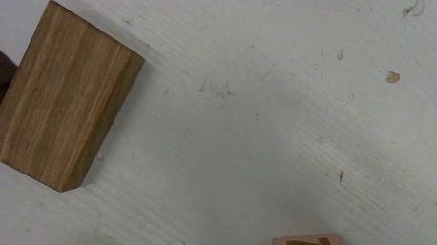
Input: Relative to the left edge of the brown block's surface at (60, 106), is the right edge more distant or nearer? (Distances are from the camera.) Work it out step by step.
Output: Normal (right, down, forward): [-0.11, -0.02, -0.99]
Result: nearer
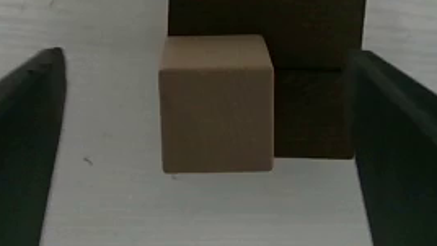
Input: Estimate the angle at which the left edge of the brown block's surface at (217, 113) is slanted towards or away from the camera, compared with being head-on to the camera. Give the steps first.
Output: Normal (right, down, forward): [-0.07, 0.39, -0.92]
Result: away by 4°
